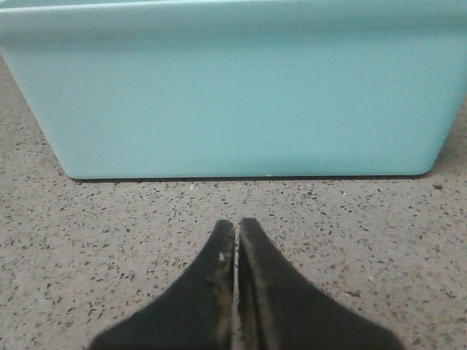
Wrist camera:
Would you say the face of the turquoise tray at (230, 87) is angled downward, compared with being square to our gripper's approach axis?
yes
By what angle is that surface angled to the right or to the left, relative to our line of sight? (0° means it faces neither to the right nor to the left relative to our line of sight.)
to the left by 4°
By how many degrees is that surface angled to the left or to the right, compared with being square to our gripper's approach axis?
to the left by 3°
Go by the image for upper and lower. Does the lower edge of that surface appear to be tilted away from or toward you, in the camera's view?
away from me
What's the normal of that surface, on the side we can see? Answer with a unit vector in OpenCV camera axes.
(-0.05, 0.69, -0.72)
